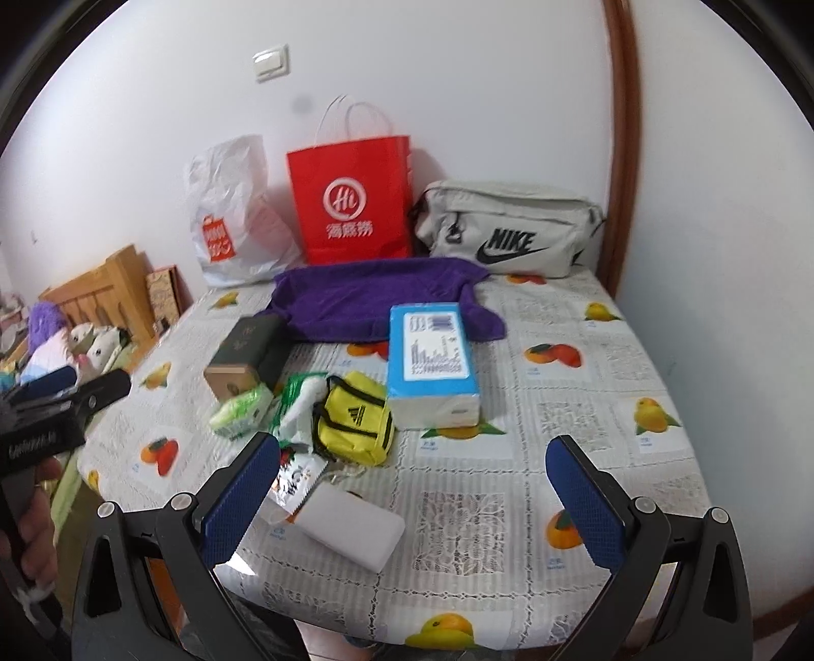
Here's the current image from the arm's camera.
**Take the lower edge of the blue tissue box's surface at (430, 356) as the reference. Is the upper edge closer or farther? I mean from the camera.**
farther

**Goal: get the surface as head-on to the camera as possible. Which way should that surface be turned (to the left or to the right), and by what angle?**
turn it 1 degree to the right

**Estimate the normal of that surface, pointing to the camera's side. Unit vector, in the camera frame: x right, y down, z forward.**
(-0.06, -0.79, -0.61)

